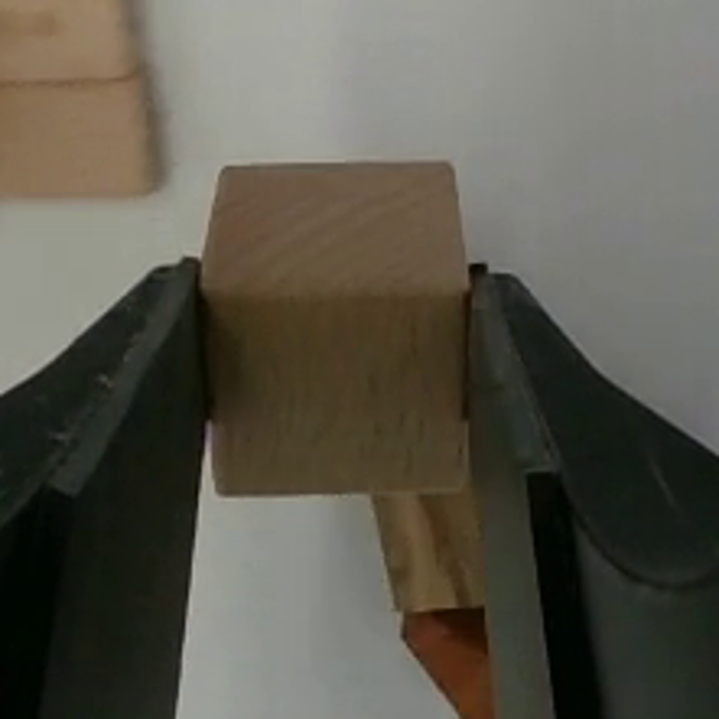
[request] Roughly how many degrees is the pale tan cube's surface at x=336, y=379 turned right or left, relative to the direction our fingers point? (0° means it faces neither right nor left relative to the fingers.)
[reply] 1 deg left
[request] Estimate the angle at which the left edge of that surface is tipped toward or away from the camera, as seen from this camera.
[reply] 3 deg away
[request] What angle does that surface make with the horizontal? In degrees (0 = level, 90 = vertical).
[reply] 11 deg
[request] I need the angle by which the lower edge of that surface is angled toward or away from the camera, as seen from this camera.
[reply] 37 deg away
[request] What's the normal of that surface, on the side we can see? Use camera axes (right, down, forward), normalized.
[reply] (-0.03, 0.59, -0.81)
